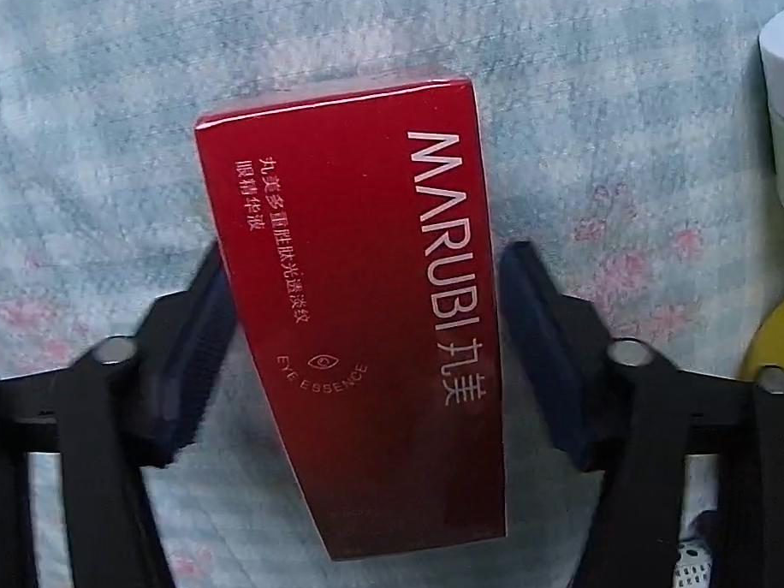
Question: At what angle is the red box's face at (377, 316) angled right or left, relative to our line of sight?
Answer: right by 7 deg

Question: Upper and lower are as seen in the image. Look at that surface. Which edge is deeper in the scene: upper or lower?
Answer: lower

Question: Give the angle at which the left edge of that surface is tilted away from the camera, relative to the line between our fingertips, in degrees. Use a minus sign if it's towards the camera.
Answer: -5

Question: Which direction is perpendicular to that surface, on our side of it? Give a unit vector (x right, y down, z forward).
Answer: x=0.12, y=0.53, z=-0.84

